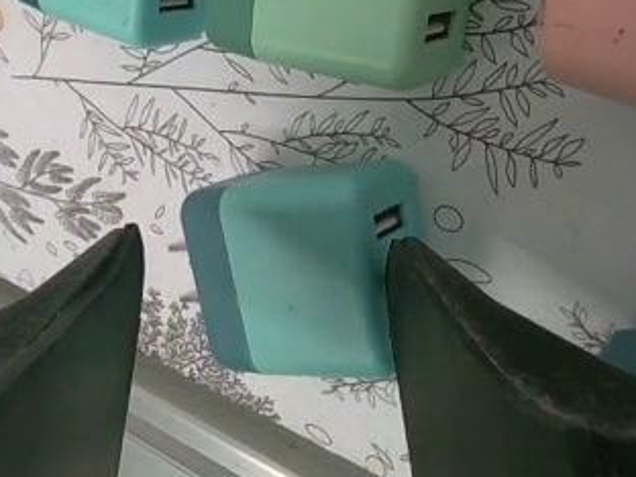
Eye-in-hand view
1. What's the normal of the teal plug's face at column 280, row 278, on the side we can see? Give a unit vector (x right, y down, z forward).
[-0.49, 0.29, -0.82]
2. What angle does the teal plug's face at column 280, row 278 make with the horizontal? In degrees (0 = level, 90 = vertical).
6°.
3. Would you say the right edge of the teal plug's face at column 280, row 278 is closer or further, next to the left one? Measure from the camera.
Closer.
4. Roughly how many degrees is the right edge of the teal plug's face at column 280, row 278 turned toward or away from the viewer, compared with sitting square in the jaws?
32° toward.
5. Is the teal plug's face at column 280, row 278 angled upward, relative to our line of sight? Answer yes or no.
No.
